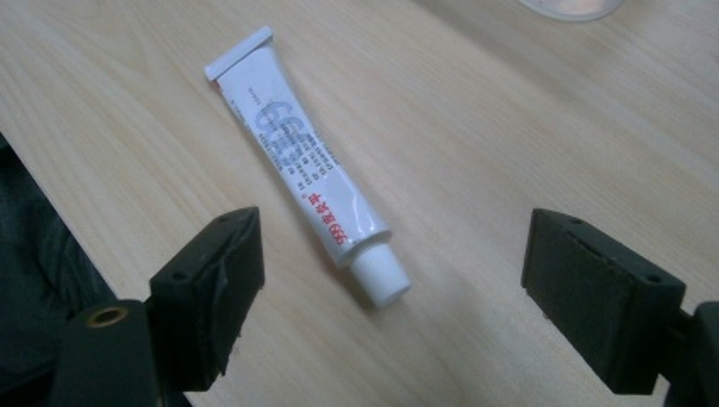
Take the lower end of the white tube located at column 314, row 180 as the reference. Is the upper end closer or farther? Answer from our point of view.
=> Farther.
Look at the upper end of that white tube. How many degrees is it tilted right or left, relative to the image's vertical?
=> 33° left.
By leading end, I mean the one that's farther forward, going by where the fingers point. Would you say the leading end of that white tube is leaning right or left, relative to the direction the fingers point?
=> Left.
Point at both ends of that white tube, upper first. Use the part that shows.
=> column 228, row 48 and column 394, row 300
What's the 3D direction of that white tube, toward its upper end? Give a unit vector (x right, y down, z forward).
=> x=-0.53, y=-0.75, z=0.40
